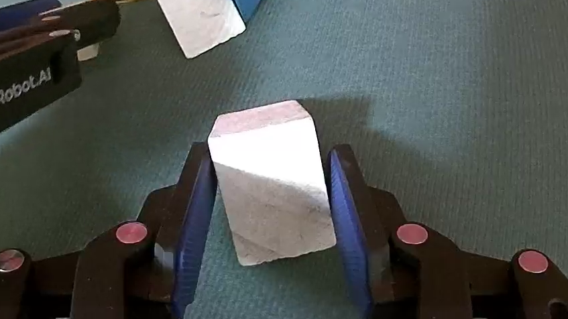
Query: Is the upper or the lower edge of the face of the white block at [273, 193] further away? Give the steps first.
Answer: Normal (right, down, forward): [0.07, 0.35, -0.94]
Result: Lower.
